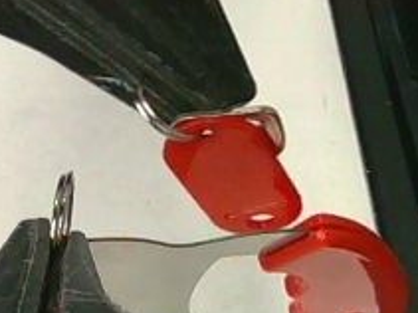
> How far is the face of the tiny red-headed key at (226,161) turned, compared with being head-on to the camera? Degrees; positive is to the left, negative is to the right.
5
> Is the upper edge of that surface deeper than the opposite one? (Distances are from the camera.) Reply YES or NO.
NO
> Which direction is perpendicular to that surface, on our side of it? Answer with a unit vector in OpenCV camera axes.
(-0.09, 0.58, -0.81)
